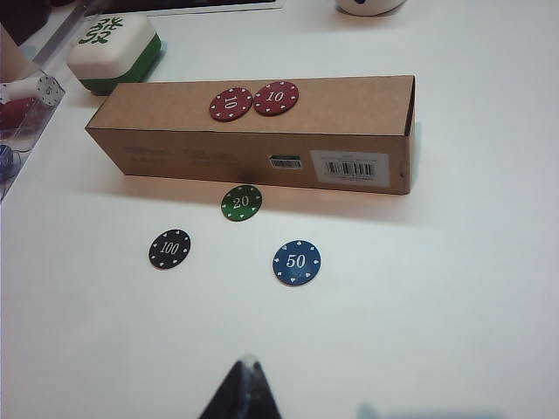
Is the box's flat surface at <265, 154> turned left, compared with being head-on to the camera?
yes
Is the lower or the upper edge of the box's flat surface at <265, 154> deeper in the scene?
lower
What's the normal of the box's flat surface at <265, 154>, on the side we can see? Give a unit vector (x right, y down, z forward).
[-0.28, 0.80, -0.52]
